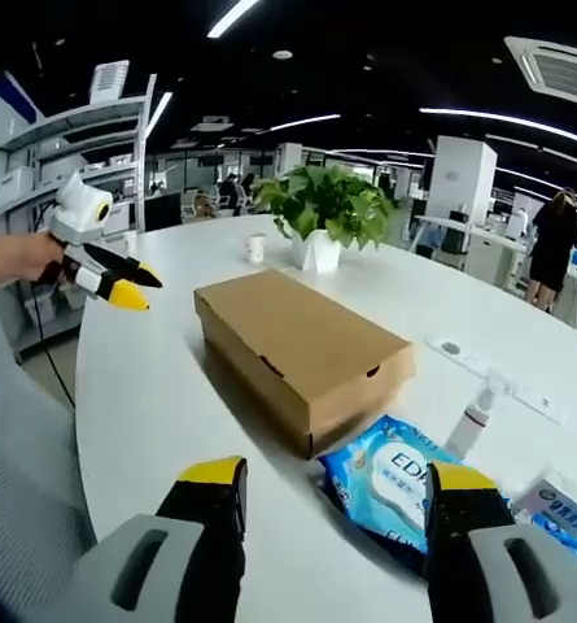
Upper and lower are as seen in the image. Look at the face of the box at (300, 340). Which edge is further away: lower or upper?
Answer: The upper edge
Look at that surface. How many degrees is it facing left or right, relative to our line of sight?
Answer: Right by 3 deg
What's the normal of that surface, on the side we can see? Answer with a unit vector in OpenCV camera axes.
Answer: [0.01, -0.89, -0.46]
